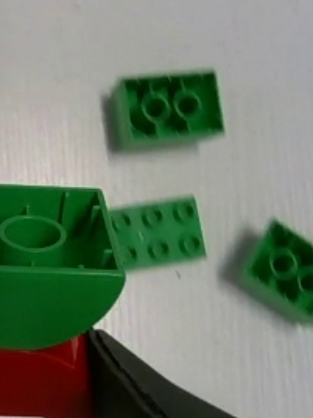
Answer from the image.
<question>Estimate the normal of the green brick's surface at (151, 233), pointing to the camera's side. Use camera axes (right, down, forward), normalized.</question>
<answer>[0.34, -0.19, -0.92]</answer>
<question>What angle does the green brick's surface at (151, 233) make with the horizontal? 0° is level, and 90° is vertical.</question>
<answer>0 degrees</answer>
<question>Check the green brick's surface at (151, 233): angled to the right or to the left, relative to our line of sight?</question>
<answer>Right</answer>
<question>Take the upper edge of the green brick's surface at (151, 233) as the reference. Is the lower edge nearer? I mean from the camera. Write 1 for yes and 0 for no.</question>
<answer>1</answer>
